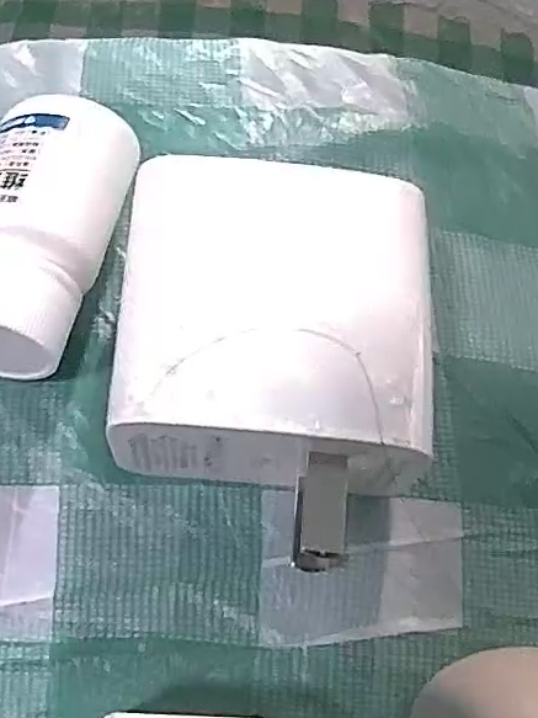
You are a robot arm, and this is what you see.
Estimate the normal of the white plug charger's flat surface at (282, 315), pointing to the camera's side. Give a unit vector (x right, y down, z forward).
[0.08, -0.42, -0.90]
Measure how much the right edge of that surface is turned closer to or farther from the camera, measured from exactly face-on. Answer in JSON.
{"direction": "farther", "degrees": 6}
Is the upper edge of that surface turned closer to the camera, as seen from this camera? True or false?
false
